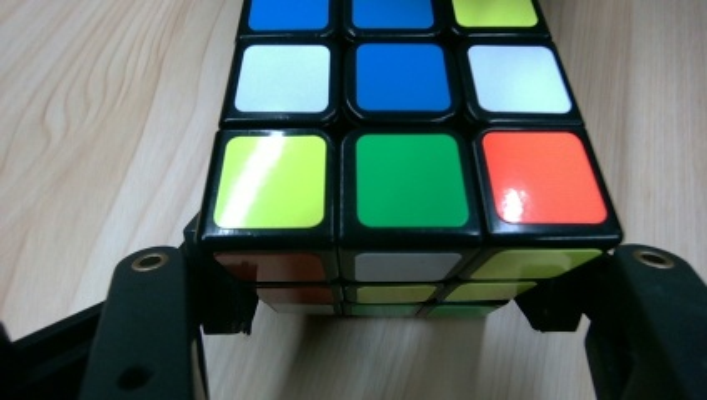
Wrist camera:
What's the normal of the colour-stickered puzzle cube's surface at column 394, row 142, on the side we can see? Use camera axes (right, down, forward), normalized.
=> x=0.00, y=-0.40, z=-0.91
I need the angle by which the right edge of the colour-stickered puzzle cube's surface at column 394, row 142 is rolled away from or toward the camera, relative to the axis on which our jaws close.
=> 0 degrees
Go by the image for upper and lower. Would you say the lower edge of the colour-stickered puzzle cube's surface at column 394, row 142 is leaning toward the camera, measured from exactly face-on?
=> Yes
